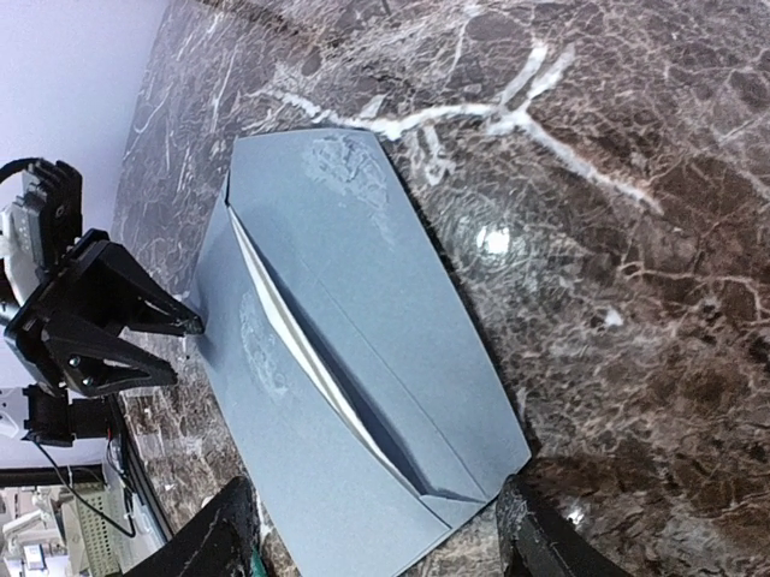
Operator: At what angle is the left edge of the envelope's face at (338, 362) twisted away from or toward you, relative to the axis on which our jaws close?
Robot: away by 44°
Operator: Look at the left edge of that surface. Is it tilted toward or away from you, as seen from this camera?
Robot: away
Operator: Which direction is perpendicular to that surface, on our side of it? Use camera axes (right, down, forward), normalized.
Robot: x=-0.69, y=-0.07, z=-0.72
